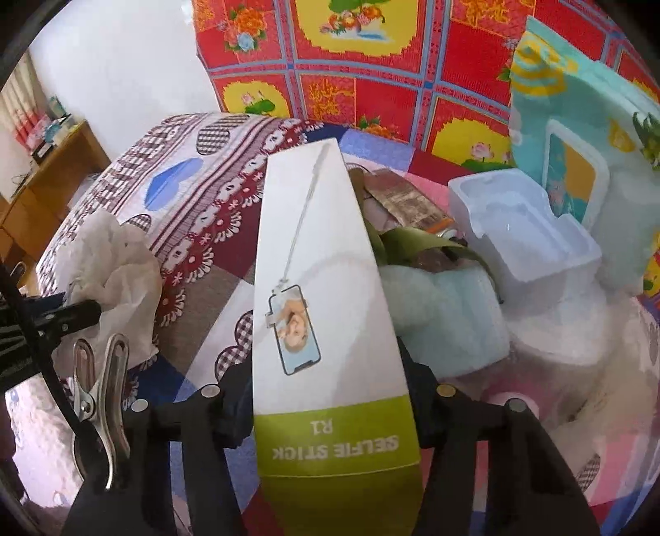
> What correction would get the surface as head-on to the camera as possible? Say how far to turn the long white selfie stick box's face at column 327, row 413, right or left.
Turn it right by 13 deg
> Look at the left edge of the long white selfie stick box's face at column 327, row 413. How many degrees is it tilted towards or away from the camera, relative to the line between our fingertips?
Away from the camera by 13 deg
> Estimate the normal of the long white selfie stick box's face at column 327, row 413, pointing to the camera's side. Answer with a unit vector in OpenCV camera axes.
x=-0.22, y=-0.64, z=-0.74
